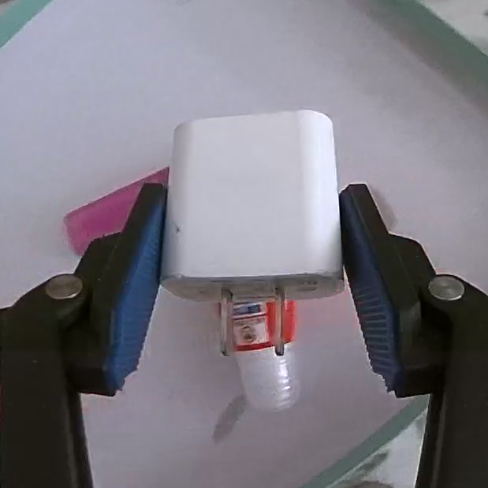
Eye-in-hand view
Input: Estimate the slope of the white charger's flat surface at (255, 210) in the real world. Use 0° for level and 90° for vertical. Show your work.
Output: Normal (right, down, forward): [-0.06, -0.11, -0.99]
Up: [-0.20, -0.09, -0.98]
Result: 8 deg
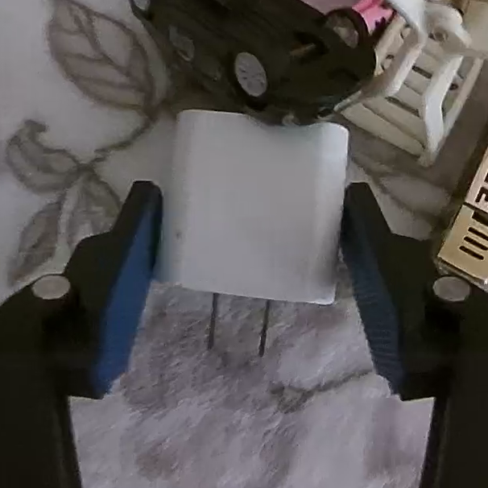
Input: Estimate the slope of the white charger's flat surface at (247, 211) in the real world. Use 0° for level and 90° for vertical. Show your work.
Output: Normal (right, down, forward): [-0.07, 0.02, -1.00]
Up: [-0.08, -0.06, -0.99]
Result: 5 deg
